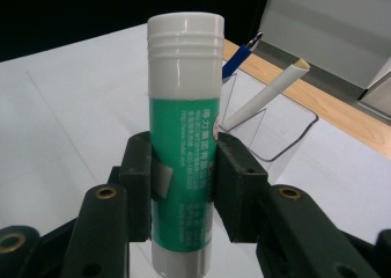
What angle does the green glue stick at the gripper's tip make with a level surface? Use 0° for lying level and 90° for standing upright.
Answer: 54 deg.
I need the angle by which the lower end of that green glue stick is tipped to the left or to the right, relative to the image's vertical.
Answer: Left by 1 deg.
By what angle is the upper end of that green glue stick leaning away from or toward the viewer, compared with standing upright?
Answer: Away by 35 deg.
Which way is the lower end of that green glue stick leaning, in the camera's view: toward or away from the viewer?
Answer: Away.
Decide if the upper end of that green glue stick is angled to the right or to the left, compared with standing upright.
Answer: Left.
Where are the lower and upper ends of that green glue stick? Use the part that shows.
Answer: (x=181, y=277) and (x=186, y=13)
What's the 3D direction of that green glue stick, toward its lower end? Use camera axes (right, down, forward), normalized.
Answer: [-0.02, 0.98, 0.20]
